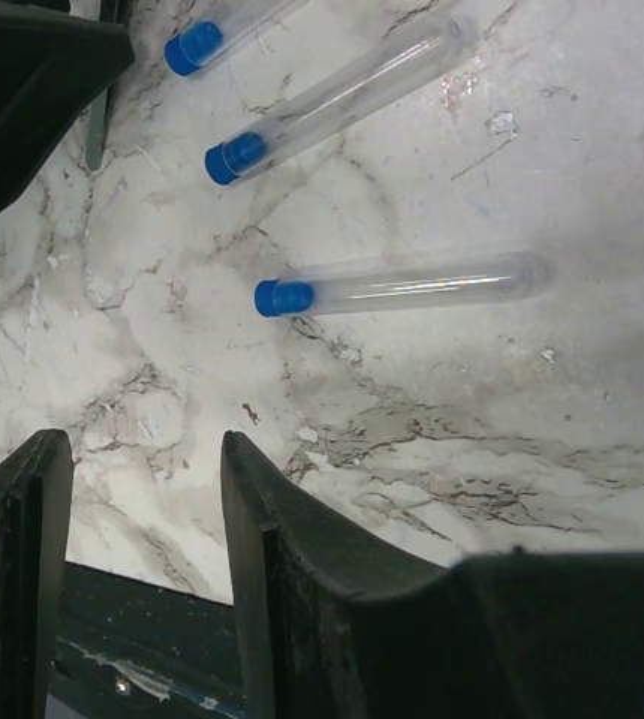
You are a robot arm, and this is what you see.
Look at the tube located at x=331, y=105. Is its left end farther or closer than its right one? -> Farther.
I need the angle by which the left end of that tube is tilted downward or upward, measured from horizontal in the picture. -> Down by 30°.
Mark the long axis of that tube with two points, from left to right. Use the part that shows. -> x=210, y=175 and x=473, y=23
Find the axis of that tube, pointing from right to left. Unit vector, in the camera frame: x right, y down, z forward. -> (-0.82, 0.22, 0.53)
